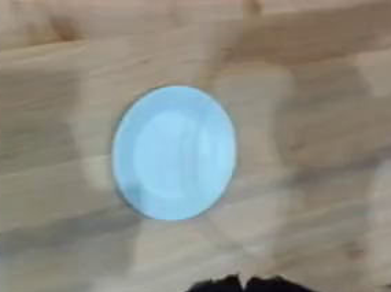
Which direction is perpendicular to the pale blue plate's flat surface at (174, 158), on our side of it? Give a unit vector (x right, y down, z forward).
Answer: [0.41, 0.04, -0.91]
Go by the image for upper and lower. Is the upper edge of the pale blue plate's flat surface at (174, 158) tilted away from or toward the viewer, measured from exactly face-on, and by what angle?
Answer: Toward by 3 degrees.
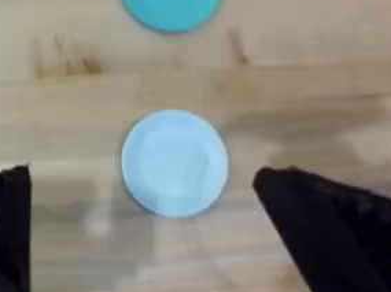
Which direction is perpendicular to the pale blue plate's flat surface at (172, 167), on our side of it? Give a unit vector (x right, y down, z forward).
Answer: [0.35, -0.11, -0.93]
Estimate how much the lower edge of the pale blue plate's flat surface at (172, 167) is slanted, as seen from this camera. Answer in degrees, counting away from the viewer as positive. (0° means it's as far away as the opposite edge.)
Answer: -4
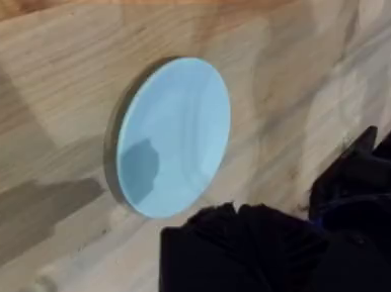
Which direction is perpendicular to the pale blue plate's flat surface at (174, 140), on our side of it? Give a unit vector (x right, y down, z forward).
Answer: [0.76, 0.27, -0.60]
